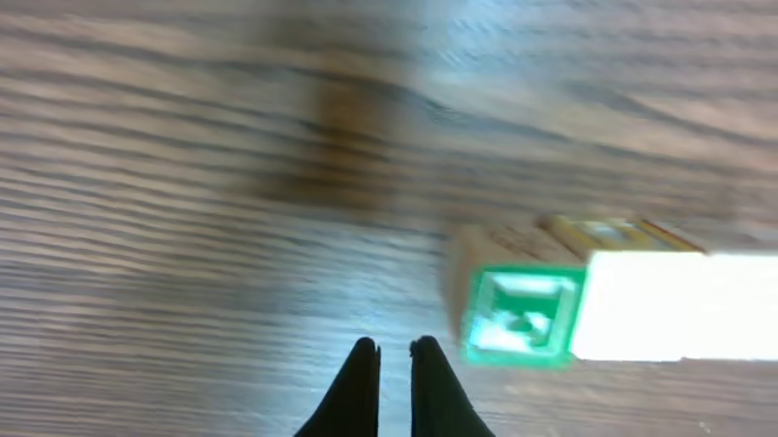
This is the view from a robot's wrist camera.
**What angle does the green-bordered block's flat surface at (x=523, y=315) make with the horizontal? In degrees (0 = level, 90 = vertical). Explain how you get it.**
Normal (right, down, forward): x=0.01, y=0.25, z=-0.97
Up: x=0.03, y=0.31, z=-0.95
Result: 4°

